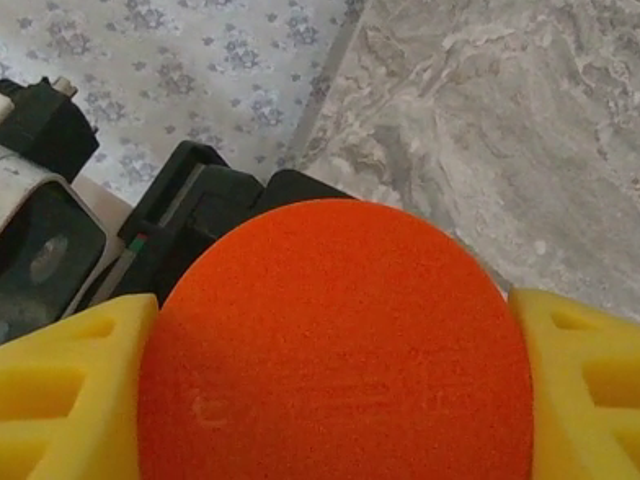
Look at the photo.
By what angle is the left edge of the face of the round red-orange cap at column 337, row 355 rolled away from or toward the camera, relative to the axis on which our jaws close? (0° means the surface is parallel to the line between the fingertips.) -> 0°
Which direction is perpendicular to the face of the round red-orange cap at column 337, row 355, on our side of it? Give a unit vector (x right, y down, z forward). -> x=-0.01, y=-0.20, z=-0.98
